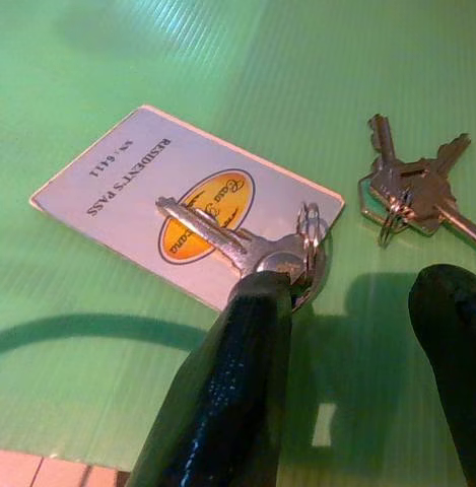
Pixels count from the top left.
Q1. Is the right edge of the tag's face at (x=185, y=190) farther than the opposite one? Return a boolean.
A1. False

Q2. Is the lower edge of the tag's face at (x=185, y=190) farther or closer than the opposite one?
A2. Closer

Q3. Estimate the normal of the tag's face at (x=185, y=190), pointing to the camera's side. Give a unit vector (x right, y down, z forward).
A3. x=-0.10, y=-0.54, z=-0.84

